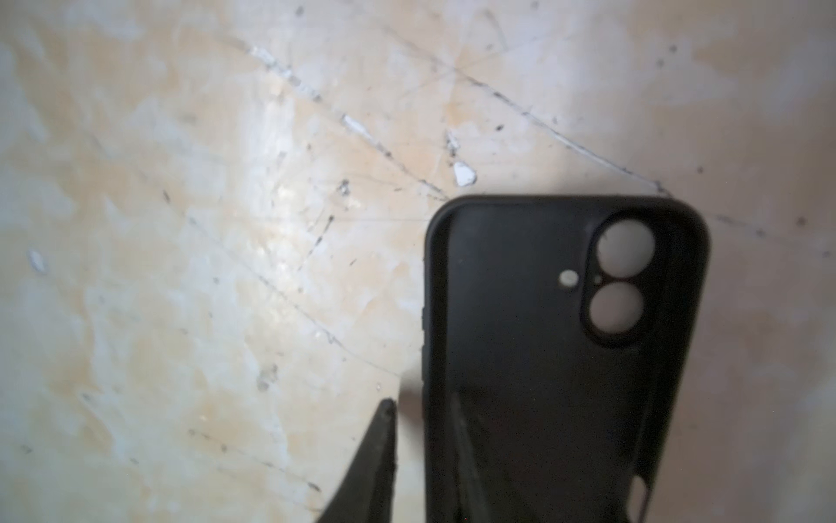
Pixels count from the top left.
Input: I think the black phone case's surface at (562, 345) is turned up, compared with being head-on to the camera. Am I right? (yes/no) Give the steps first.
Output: Normal (right, down, forward): x=-0.06, y=0.24, z=-0.97
Result: No.
